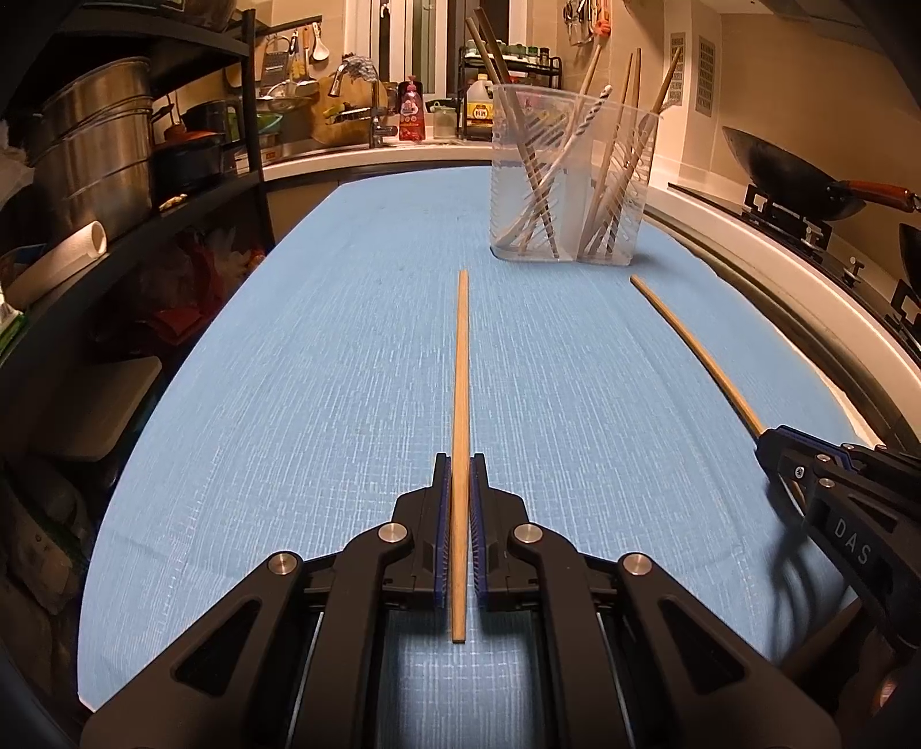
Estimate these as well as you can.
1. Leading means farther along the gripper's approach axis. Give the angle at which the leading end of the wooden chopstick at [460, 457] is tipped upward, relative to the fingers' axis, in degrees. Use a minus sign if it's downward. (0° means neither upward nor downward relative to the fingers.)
25
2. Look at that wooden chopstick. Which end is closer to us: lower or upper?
The lower end.
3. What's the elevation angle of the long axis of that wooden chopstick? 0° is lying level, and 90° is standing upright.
1 deg.
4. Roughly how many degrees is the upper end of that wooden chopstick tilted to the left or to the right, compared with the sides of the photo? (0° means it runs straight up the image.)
To the right by 1 deg.
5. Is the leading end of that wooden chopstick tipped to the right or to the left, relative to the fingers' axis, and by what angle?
To the right by 1 deg.
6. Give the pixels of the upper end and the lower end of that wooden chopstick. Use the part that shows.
[463, 269] and [457, 642]
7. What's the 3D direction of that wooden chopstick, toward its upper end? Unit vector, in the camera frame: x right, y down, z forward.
x=0.01, y=-0.64, z=0.77
